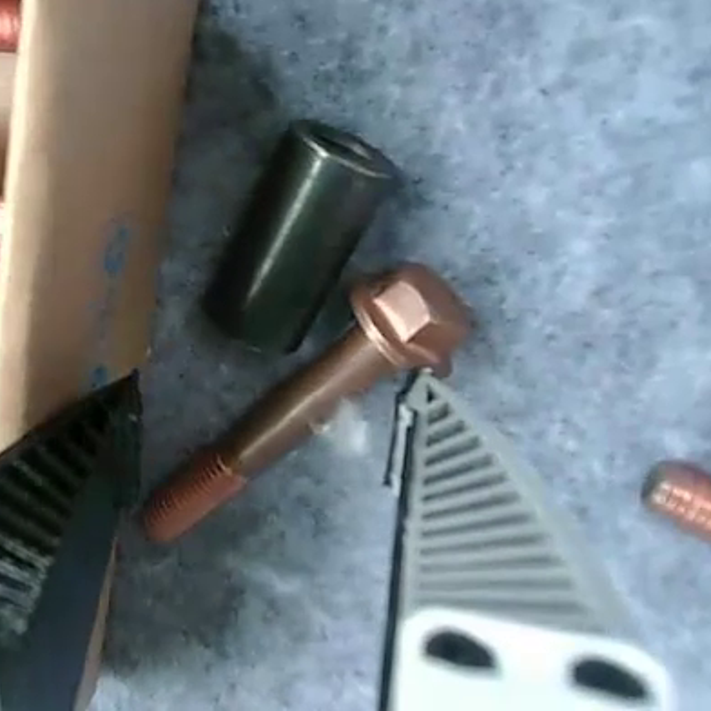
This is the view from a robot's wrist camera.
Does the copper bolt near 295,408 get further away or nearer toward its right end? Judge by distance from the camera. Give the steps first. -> Ends: right 447,285; left 143,530
Axis, left to right (right, down, forward): [0.67, -0.56, -0.49]
Result: nearer
